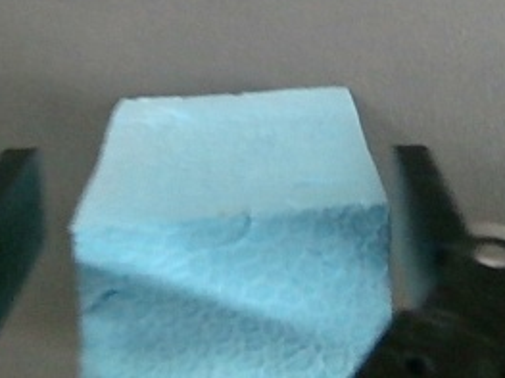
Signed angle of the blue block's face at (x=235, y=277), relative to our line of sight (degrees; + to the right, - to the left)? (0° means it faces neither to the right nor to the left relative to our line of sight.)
1
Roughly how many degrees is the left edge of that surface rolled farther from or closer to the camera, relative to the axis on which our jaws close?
Closer to the camera by 3 degrees
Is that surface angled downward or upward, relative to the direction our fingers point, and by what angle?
0 degrees
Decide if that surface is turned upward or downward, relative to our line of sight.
Downward
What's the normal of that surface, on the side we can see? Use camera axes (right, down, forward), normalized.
x=0.03, y=0.42, z=-0.91
